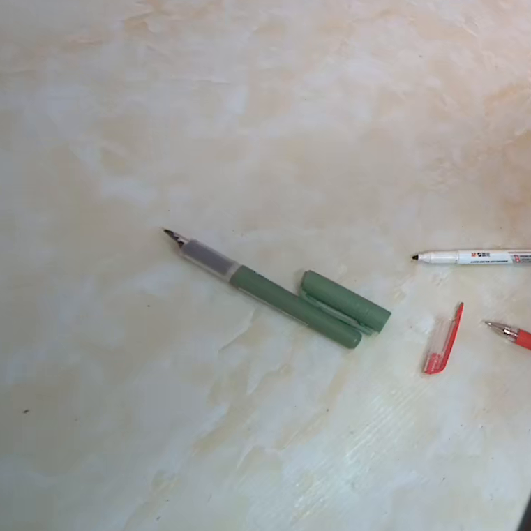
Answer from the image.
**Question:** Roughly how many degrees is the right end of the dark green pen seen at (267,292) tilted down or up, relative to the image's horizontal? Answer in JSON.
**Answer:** {"direction": "down", "degrees": 29}

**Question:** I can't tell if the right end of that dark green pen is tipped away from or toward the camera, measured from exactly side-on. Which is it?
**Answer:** Toward

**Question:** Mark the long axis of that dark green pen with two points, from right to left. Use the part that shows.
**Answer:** (358,343) and (161,233)

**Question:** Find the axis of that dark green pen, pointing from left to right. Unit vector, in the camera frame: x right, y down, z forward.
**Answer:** x=0.80, y=0.54, z=-0.24

